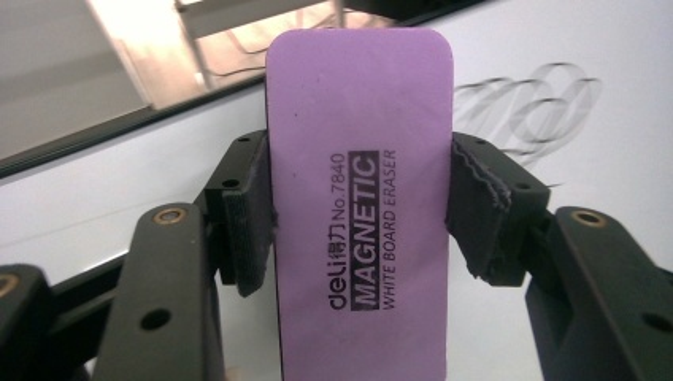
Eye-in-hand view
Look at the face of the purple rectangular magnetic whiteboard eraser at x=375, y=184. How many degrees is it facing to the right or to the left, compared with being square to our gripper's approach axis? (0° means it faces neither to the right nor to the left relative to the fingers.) to the right by 4°
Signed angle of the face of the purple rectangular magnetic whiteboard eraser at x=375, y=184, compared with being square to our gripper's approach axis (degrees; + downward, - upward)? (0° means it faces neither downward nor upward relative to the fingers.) -12
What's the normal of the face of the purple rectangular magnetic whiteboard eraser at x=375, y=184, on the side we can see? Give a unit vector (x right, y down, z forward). [0.06, 0.10, -0.99]
